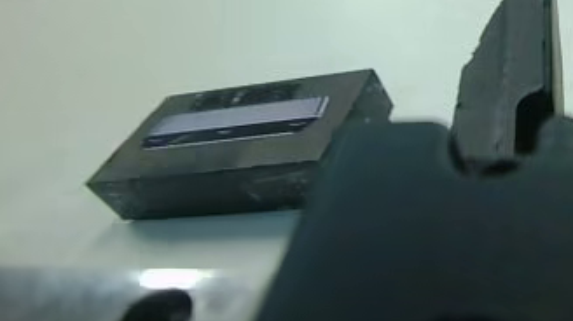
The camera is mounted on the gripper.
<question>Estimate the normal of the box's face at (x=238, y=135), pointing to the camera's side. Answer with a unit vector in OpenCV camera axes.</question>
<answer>x=-0.46, y=-0.69, z=-0.56</answer>
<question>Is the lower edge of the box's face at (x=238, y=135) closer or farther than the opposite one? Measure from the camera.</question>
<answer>Closer.</answer>
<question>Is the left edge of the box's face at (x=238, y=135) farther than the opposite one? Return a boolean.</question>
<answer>True</answer>
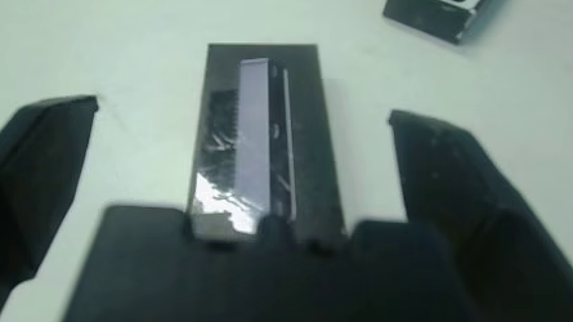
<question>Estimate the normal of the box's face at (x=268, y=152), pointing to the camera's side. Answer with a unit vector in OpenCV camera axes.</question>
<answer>x=0.06, y=-0.57, z=-0.82</answer>
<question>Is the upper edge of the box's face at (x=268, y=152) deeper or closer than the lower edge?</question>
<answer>Deeper.</answer>
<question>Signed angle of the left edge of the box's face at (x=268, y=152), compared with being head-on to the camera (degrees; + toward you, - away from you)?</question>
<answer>2</answer>
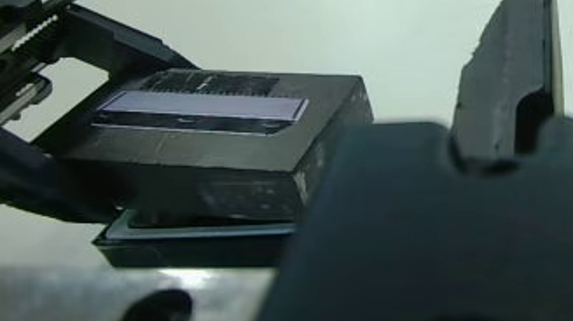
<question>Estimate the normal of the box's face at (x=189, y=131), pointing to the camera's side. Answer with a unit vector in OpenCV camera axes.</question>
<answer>x=-0.36, y=-0.67, z=-0.65</answer>
